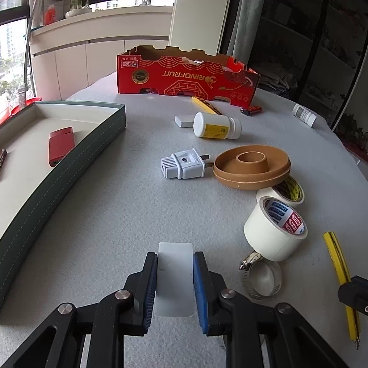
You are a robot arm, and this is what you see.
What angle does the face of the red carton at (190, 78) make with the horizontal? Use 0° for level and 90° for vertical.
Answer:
88°
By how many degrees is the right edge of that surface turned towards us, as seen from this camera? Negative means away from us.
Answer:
-4
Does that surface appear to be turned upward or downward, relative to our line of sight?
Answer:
Downward
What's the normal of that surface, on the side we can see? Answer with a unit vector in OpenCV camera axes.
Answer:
x=0.03, y=0.75, z=-0.66
